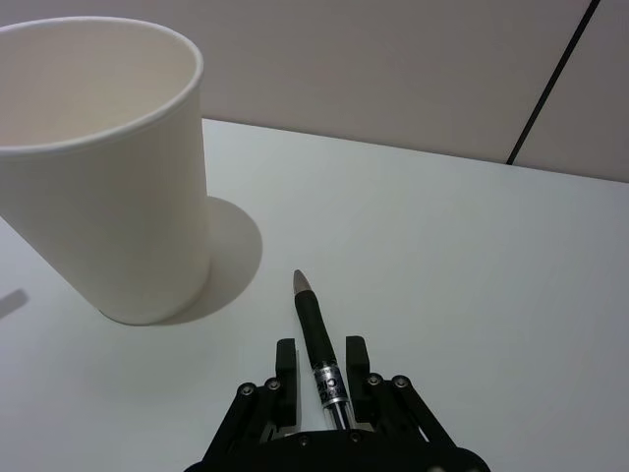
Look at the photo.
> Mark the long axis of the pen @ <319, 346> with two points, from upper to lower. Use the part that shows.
<297, 270> and <342, 430>
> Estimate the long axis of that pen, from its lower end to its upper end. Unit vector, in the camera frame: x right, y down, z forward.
[-0.25, -0.74, 0.62]
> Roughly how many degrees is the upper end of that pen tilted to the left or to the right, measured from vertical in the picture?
16 deg left.
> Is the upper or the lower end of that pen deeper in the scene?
Upper.
